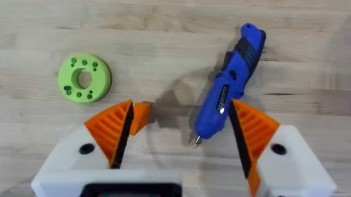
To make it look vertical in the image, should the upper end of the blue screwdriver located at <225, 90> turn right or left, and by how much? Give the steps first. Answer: Ends: upper <259, 27>; lower <194, 148>
Result: Turn it 28° left.
